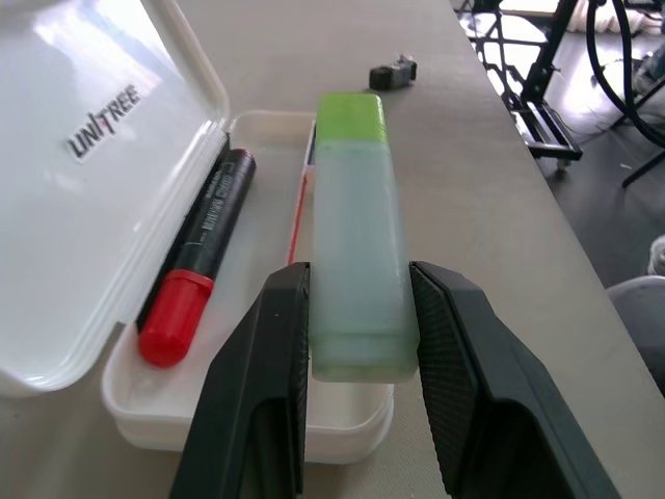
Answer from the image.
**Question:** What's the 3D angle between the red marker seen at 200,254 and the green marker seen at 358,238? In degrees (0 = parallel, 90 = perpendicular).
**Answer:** 6°.

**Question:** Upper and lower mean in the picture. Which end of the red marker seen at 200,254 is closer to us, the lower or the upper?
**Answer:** Lower.

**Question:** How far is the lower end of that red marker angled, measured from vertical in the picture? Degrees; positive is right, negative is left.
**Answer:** -22

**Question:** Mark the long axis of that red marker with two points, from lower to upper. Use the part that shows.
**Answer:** 155,365 and 243,149

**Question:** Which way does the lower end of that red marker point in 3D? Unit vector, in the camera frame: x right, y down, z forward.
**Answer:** (-0.07, 0.71, -0.70)

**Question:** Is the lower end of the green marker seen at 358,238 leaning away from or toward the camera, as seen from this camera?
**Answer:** Toward.

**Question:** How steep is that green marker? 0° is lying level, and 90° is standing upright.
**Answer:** 6°.

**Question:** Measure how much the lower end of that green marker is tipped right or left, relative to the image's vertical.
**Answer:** 3° right.

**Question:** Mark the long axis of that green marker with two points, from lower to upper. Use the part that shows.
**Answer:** 366,383 and 349,91

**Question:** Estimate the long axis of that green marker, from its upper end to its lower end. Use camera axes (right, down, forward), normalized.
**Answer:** (0.00, 0.76, -0.65)

